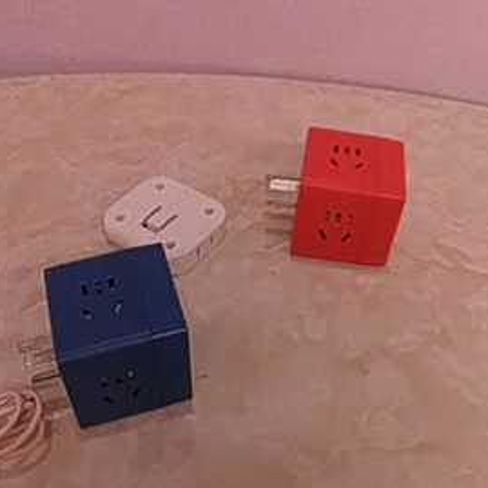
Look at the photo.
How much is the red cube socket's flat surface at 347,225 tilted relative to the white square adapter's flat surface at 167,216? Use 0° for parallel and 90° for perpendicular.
88 degrees
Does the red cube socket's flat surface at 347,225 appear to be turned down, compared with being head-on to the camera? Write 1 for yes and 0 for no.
1
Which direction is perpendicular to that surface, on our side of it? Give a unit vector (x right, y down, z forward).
(-0.14, 0.68, -0.72)
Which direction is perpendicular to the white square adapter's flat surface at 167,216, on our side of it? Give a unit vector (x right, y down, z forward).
(0.04, -0.70, -0.71)
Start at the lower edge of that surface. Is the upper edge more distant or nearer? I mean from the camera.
more distant
